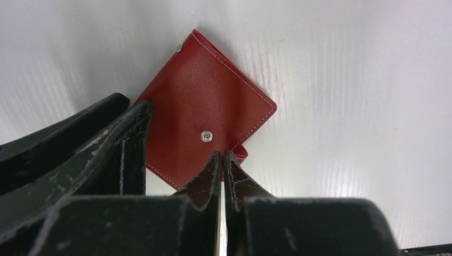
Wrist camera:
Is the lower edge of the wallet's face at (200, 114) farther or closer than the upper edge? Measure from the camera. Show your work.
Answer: Normal (right, down, forward): (0.03, 0.32, -0.95)
Result: Farther
